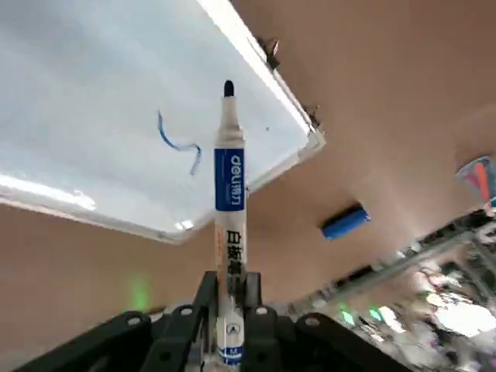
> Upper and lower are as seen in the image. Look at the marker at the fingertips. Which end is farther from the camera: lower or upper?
Lower
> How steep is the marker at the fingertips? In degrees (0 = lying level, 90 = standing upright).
45 degrees
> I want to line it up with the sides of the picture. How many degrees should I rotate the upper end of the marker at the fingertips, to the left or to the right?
0 degrees
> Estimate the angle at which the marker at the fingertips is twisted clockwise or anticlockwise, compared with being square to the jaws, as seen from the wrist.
1 degree clockwise
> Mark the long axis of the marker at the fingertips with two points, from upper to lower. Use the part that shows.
column 229, row 80 and column 230, row 365
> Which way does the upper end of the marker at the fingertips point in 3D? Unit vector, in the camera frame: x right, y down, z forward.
[0.00, -1.00, -0.10]
